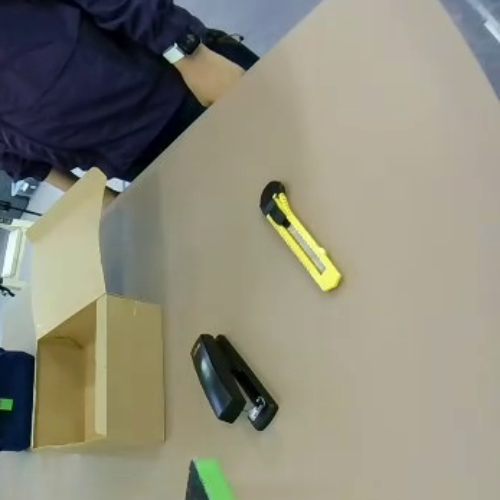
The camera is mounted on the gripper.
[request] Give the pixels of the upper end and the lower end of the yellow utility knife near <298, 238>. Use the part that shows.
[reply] <260, 190> and <335, 287>
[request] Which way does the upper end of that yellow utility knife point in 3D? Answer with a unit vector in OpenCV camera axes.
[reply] (-0.44, -0.63, 0.64)
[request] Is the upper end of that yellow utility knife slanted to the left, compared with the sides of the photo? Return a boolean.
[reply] True
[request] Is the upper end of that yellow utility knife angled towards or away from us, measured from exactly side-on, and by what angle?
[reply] Away by 38°.
